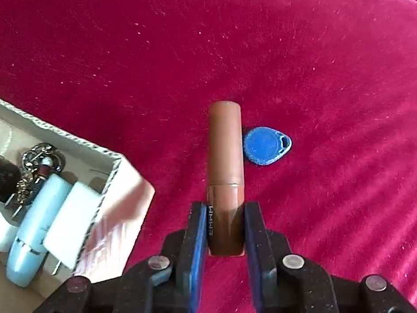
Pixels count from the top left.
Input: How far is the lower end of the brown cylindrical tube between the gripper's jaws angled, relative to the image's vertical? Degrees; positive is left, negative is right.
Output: -1
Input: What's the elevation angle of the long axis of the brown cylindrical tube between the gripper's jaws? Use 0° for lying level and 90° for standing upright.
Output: 0°
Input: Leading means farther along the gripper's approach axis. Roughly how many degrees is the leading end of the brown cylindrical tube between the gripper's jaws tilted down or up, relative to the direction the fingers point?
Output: 54° up
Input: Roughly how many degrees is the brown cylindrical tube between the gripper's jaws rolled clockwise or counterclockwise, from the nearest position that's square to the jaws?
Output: 2° counterclockwise
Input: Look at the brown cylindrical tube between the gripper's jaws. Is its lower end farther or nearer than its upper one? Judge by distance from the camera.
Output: nearer
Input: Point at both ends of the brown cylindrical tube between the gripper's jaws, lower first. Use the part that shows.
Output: (227,256) and (224,100)
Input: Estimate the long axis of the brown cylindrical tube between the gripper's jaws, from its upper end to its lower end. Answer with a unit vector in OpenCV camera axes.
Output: x=0.00, y=0.95, z=-0.30
